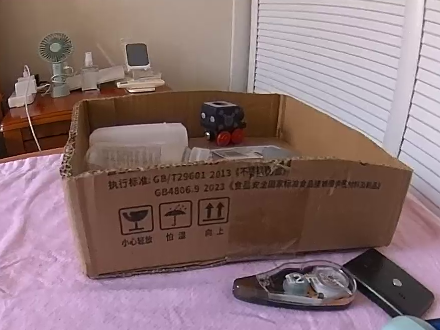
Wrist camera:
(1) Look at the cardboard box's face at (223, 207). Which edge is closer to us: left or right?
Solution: Left.
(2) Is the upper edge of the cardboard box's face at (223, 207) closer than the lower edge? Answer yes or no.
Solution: Yes.
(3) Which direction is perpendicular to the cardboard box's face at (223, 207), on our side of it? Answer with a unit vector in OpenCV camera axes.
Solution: [0.30, 0.38, -0.87]
